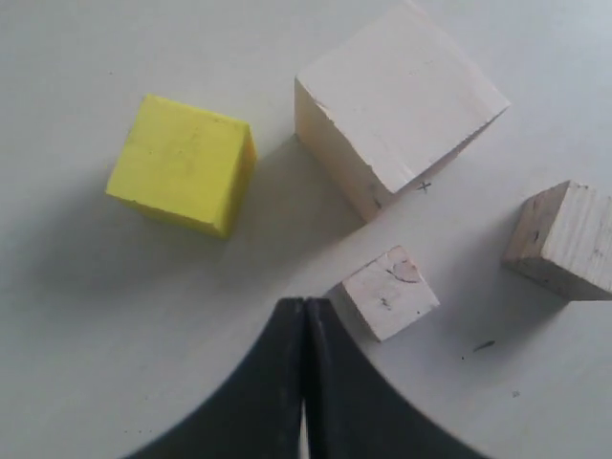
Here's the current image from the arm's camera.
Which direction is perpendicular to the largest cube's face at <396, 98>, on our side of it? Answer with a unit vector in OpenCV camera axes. x=0.01, y=-0.18, z=-0.98
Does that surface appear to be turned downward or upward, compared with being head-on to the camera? Upward.
